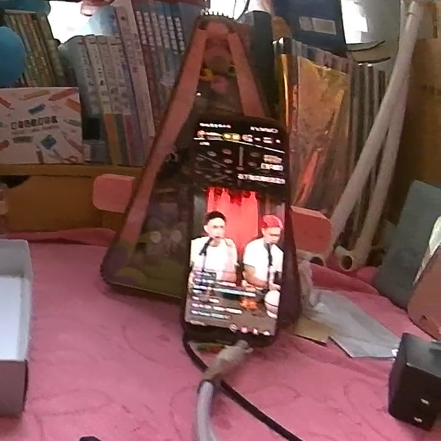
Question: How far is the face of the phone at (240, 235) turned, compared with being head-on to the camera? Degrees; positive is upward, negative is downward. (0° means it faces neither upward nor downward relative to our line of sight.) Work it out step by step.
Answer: Normal (right, down, forward): (0.00, -0.13, -0.99)
Result: 6

